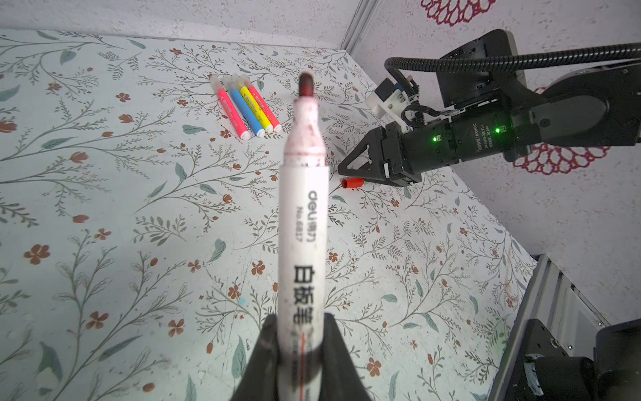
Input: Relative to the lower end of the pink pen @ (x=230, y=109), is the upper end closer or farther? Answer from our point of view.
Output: Farther
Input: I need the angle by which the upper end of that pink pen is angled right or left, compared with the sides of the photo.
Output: 29° left
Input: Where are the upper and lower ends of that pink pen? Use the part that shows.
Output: (x=211, y=75) and (x=247, y=139)
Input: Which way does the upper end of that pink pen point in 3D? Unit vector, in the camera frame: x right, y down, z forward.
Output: [-0.52, -0.80, 0.28]
